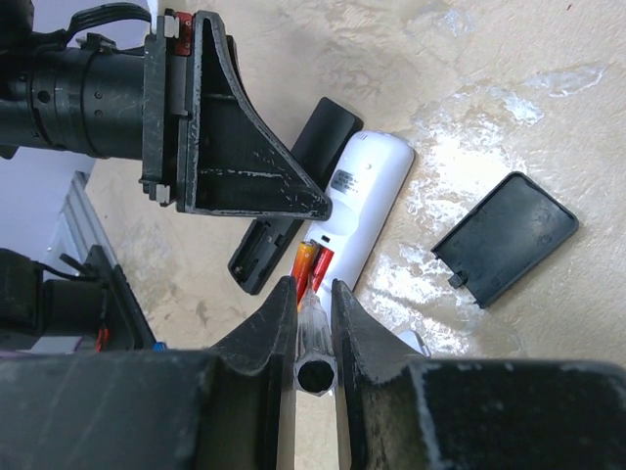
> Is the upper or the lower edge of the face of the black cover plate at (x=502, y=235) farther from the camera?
upper
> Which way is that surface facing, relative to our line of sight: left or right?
left
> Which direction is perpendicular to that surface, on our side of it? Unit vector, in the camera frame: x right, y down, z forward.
(-0.68, -0.14, -0.72)
